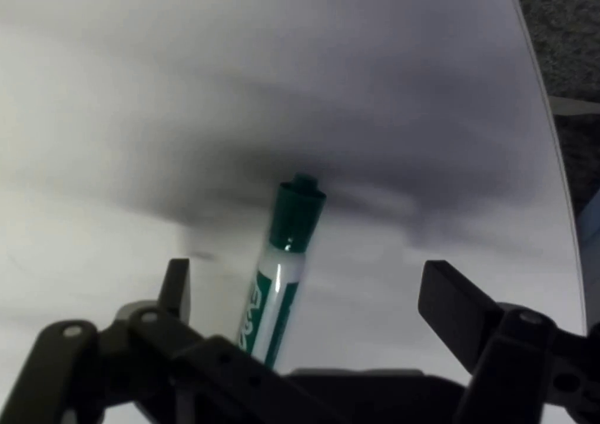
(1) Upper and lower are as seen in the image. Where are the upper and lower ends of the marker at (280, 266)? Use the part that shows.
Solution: (307, 175) and (252, 361)
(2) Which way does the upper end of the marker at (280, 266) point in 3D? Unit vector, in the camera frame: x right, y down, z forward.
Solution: (0.27, -0.91, -0.31)
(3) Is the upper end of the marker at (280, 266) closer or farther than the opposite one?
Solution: Closer.
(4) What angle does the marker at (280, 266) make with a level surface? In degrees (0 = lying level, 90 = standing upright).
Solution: 2°.
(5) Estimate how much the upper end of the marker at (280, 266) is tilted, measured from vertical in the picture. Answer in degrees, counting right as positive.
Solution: 17
